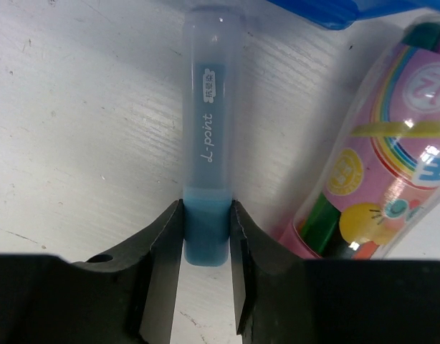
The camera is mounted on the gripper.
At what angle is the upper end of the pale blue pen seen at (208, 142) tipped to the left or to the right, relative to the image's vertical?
2 deg right.
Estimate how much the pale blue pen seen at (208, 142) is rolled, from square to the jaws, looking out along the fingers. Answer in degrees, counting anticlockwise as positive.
-2
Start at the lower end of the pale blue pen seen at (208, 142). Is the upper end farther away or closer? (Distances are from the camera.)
Closer.
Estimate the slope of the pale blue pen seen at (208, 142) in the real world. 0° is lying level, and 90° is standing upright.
5 deg.
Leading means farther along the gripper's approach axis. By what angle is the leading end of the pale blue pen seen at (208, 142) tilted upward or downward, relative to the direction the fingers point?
58 deg up.
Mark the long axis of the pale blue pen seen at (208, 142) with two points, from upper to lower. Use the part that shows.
(212, 6) and (204, 265)
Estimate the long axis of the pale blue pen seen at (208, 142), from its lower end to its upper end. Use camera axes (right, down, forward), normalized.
(0.04, -0.95, -0.31)
